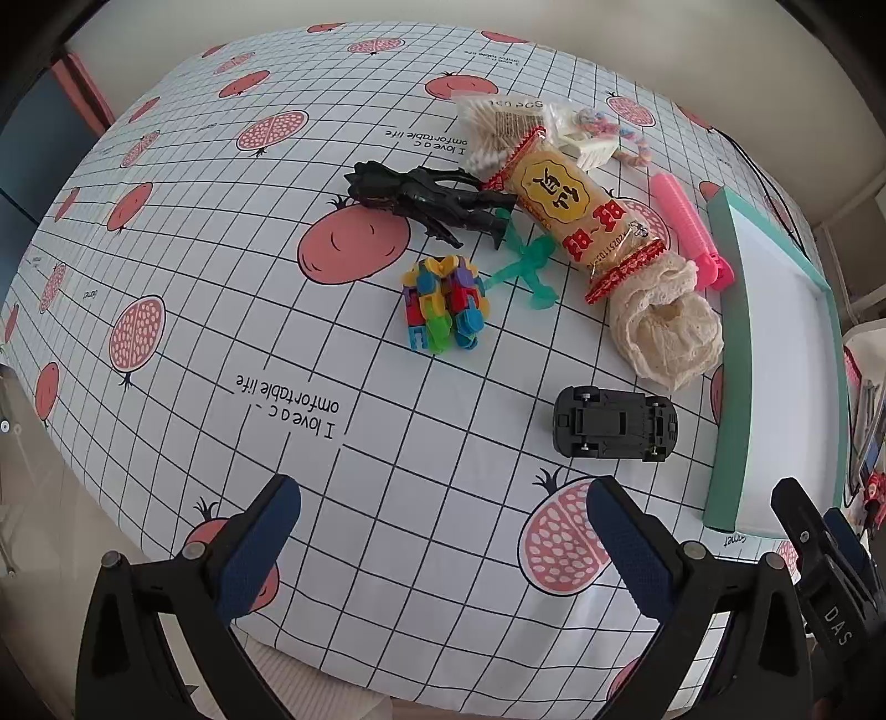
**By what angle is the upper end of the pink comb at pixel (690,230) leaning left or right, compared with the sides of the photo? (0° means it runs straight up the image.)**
left by 29°

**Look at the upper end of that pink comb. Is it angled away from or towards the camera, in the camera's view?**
away from the camera

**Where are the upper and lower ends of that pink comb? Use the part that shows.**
(654,173) and (720,291)

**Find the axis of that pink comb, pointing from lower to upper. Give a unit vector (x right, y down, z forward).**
x=-0.17, y=-0.93, z=0.31

